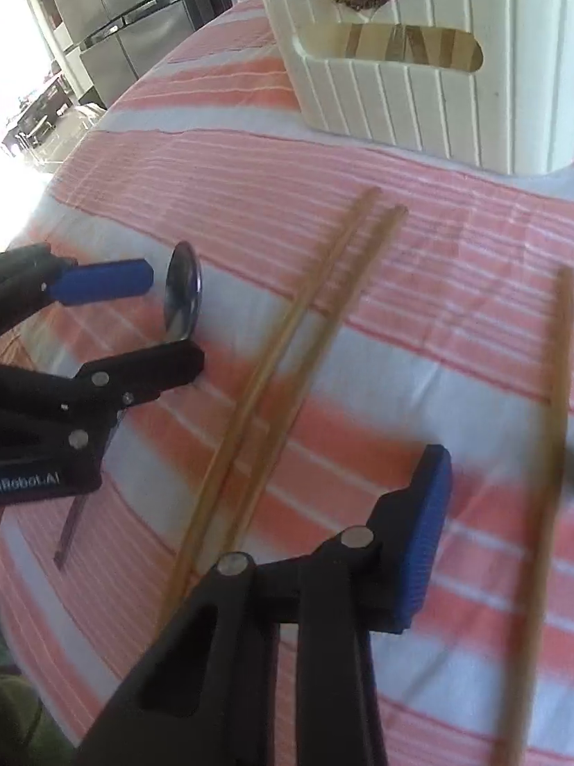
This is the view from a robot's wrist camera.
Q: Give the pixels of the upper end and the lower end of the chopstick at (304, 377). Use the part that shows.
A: (402, 206) and (230, 557)
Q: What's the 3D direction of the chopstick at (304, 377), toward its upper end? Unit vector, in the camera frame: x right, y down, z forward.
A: [0.46, -0.88, 0.10]
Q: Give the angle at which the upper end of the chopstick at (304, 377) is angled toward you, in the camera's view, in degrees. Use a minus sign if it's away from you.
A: -9
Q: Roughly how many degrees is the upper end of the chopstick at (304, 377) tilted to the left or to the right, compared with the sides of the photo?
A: to the right by 26°
